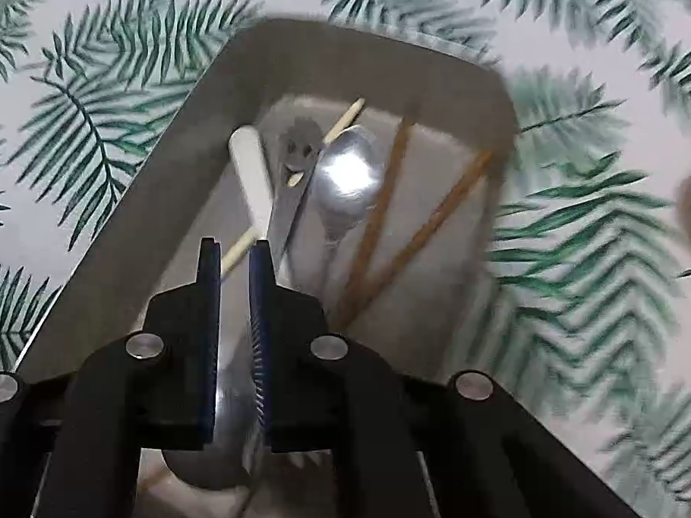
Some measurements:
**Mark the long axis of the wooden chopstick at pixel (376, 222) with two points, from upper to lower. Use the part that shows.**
(408, 116) and (337, 326)

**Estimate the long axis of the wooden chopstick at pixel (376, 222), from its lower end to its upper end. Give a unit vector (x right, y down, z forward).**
(0.33, -0.89, 0.30)

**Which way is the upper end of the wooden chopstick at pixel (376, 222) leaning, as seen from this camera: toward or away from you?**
Away

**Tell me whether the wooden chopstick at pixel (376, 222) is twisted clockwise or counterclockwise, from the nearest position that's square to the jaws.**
CW

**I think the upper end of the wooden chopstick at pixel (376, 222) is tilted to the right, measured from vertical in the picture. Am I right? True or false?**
True

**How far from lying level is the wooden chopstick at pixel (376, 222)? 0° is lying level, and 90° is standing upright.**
0°

